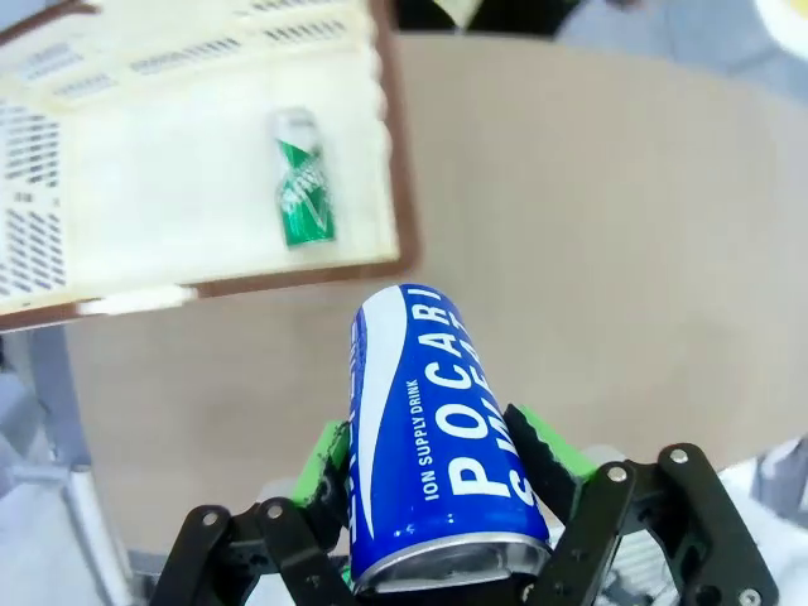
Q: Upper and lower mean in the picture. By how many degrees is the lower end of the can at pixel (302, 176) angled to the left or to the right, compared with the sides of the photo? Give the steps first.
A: Ends: lower (311, 243); upper (294, 108)
Result: 7° to the right
